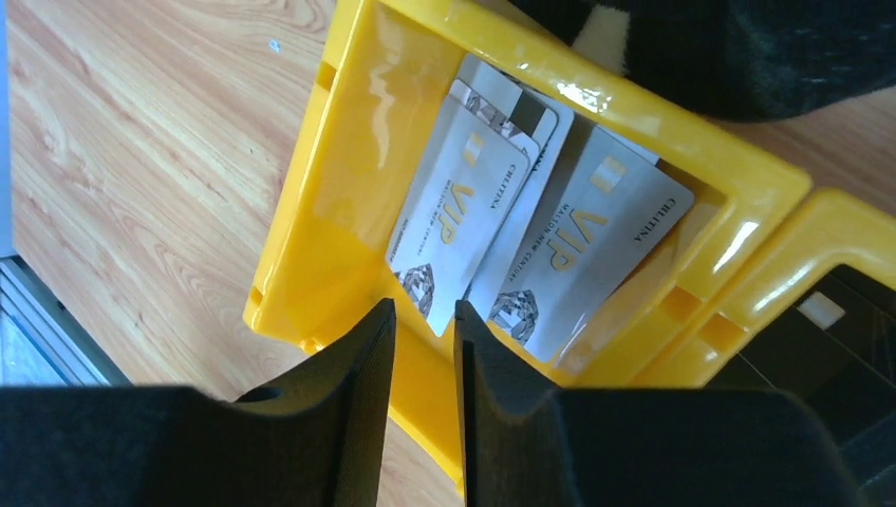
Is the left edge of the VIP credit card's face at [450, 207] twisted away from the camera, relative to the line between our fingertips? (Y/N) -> Y
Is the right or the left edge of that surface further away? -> The left edge
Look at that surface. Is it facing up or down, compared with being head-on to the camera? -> Down
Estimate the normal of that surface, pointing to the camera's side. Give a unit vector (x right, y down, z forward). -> [-0.58, 0.20, -0.79]
